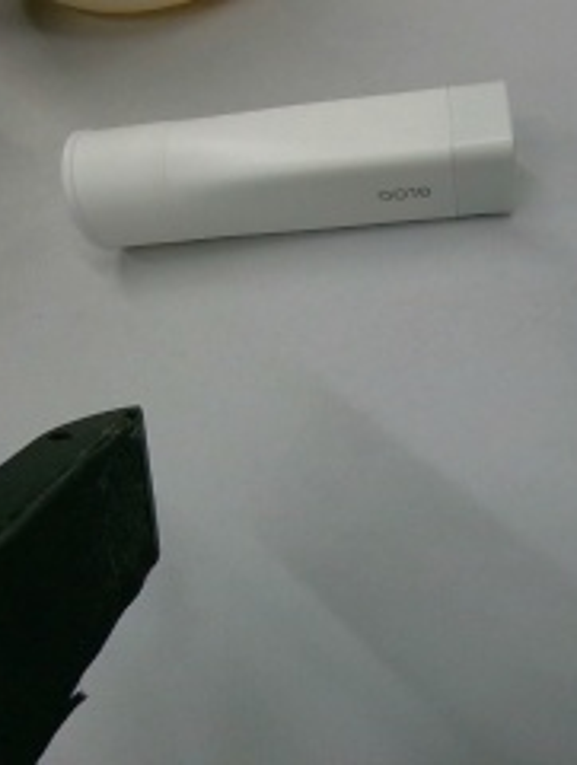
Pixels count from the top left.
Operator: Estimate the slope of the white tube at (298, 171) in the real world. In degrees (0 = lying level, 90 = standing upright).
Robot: 2°
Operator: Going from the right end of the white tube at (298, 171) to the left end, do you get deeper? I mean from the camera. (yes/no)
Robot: Yes
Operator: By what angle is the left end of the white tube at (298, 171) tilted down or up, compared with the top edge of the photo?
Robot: 7° down
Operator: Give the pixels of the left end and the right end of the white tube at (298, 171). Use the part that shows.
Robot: (67, 198) and (512, 147)
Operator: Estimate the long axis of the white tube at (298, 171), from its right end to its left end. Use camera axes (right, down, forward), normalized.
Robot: x=-0.97, y=0.09, z=0.24
